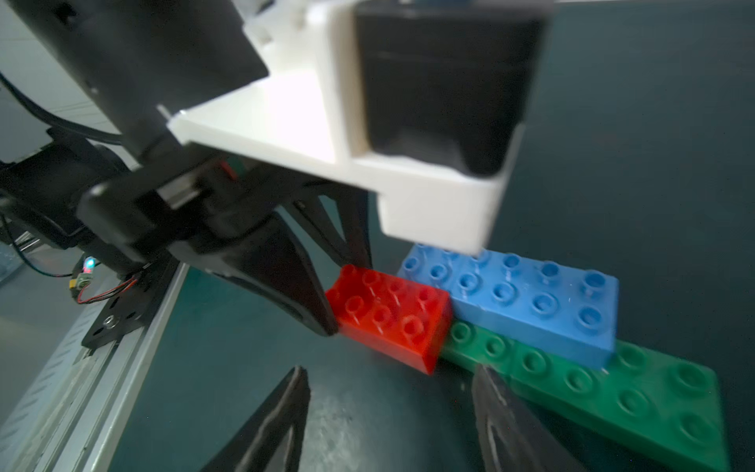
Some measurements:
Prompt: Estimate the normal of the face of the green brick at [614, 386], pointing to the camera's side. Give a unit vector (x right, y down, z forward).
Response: [-0.32, -0.60, -0.73]

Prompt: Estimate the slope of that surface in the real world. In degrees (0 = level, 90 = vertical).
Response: 8 deg.

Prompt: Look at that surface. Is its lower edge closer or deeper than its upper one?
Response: Closer.

